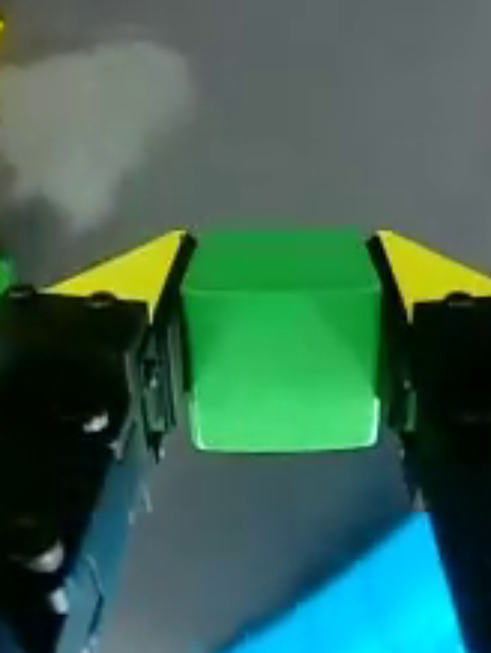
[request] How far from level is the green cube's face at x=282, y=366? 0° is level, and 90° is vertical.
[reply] 2°
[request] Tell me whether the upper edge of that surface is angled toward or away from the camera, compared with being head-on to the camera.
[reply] toward
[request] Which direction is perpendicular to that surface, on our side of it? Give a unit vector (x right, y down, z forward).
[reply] (-0.03, 0.45, -0.89)
